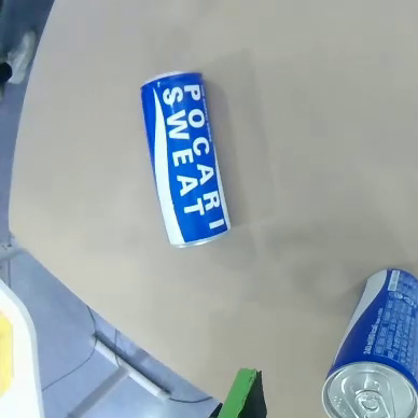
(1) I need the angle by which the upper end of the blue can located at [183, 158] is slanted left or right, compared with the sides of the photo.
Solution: 12° left
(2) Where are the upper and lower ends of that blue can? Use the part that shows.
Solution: [168, 73] and [203, 243]
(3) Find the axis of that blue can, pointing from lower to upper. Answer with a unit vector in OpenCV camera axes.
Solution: x=-0.23, y=-0.96, z=-0.13
